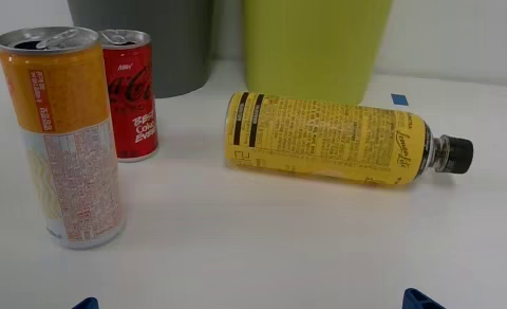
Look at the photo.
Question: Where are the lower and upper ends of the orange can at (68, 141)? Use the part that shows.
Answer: (91, 247) and (44, 27)

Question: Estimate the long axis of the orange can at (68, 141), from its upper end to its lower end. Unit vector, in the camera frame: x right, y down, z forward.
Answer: x=-0.06, y=0.86, z=0.51

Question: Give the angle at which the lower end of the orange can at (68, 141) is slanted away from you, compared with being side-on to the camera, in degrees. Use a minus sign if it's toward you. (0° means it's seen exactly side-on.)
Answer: 30

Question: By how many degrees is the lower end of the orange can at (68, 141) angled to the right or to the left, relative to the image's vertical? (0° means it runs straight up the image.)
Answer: to the right by 12 degrees

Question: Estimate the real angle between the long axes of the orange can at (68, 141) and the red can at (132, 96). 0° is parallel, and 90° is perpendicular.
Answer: 2 degrees

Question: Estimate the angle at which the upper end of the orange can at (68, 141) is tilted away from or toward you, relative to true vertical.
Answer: toward me by 1 degree

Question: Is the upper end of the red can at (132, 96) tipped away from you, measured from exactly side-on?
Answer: no

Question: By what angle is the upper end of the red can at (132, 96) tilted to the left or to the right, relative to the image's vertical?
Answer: to the left by 7 degrees

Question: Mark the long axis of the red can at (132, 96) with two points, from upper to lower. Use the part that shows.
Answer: (123, 29) and (140, 159)

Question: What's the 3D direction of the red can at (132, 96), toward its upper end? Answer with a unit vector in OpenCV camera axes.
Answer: x=0.04, y=-0.87, z=-0.49

